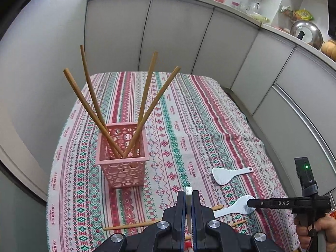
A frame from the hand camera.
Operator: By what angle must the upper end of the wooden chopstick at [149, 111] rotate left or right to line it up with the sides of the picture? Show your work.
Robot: Ends: upper [178, 66]; lower [124, 158]
Result: turn it 31 degrees left
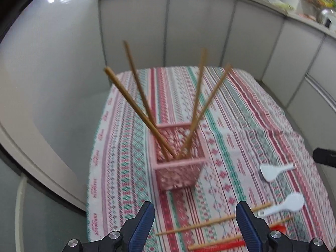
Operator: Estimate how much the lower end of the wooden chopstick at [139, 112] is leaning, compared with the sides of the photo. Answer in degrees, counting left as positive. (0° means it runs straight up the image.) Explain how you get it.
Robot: Ends: lower [175, 157]; upper [105, 67]
Result: -38
